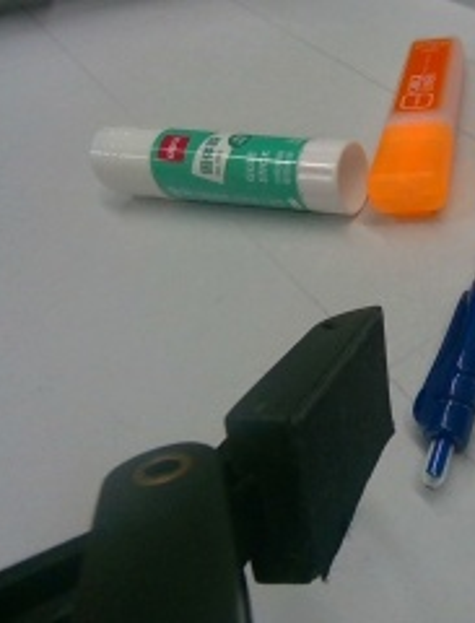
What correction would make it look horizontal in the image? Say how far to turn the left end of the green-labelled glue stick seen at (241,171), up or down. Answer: Turn it 5 degrees down
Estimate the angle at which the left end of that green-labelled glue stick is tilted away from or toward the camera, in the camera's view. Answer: 37 degrees away
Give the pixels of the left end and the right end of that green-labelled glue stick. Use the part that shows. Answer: (90,158) and (366,181)
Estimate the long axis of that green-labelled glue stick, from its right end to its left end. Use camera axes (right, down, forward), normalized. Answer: x=-0.81, y=-0.11, z=0.57
